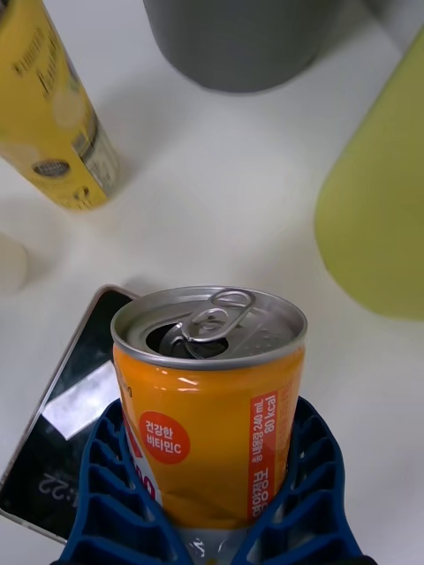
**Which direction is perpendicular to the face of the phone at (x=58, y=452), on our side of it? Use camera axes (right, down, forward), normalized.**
(0.01, -0.11, -0.99)

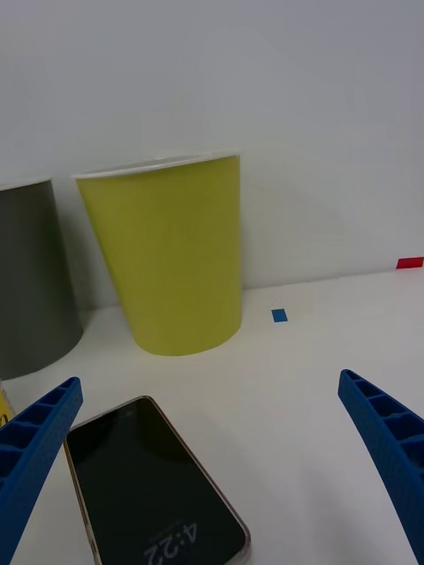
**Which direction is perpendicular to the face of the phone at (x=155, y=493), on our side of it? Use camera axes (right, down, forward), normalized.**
(-0.13, -0.91, -0.39)

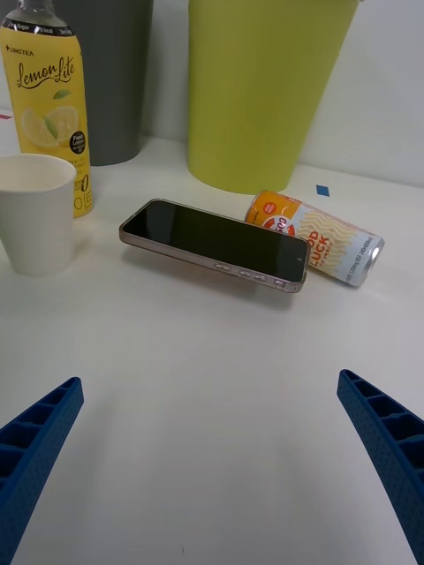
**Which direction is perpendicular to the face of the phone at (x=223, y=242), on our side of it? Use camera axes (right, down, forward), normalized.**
(0.14, -0.77, -0.63)

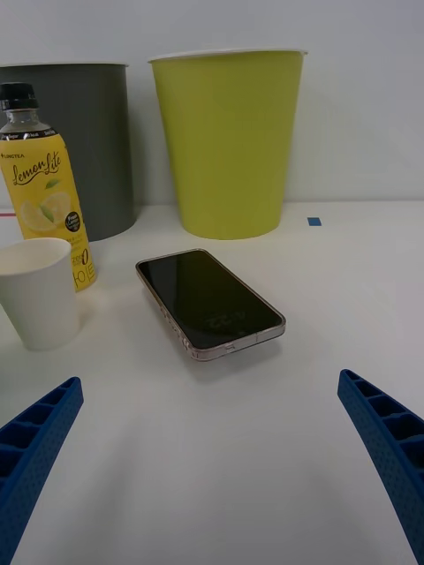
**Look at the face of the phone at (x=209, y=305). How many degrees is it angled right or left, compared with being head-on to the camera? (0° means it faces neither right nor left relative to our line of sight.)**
Left by 5 degrees

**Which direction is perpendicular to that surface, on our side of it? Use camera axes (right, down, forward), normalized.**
(-0.05, -0.86, -0.51)

